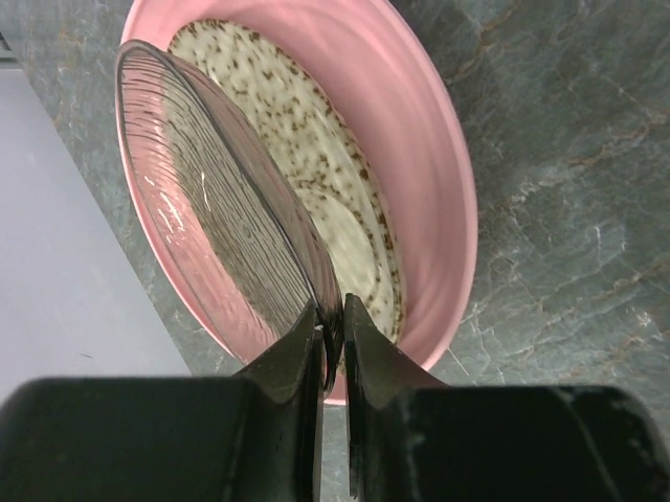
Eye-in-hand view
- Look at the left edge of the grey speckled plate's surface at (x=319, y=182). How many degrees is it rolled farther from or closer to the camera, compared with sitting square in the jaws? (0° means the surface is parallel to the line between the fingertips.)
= 36° farther from the camera.
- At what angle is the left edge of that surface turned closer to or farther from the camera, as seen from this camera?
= 40° farther from the camera.
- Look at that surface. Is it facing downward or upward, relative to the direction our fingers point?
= Upward.
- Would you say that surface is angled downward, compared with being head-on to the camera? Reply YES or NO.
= YES
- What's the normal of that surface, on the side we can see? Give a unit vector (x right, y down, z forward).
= x=-0.60, y=0.38, z=-0.70
